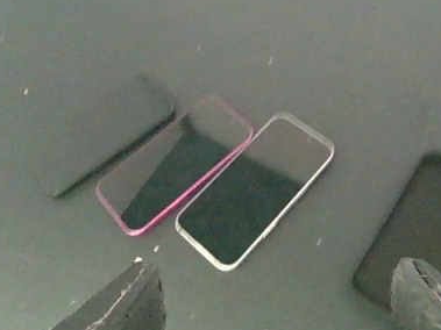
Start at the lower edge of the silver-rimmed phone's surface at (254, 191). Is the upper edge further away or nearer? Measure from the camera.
Further away.

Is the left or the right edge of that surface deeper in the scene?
Left.

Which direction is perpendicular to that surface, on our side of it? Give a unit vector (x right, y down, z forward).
x=-0.20, y=-0.46, z=-0.86

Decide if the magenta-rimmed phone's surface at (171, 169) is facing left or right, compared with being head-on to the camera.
Left.

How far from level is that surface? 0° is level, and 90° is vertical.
1°.

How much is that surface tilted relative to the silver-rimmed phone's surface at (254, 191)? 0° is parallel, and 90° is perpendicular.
1°.

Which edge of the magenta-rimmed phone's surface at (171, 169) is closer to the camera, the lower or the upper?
Lower.

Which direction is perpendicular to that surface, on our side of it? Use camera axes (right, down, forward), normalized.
x=-0.21, y=-0.48, z=-0.86

